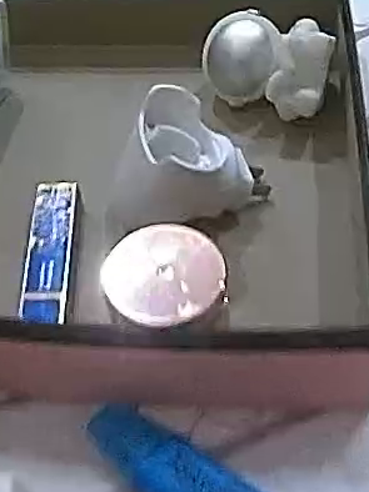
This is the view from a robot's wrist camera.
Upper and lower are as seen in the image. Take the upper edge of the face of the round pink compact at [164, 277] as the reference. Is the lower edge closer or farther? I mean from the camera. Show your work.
Normal (right, down, forward): [-0.08, -0.57, -0.82]
Result: closer

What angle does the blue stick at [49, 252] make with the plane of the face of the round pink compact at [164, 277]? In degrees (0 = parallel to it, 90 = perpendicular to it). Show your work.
Ends: upper [61, 179]; lower [39, 326]
Axis, lower to upper (right, down, forward): [0.01, -0.81, 0.58]
Other normal: [-0.08, -0.57, -0.82]
Result: 1°

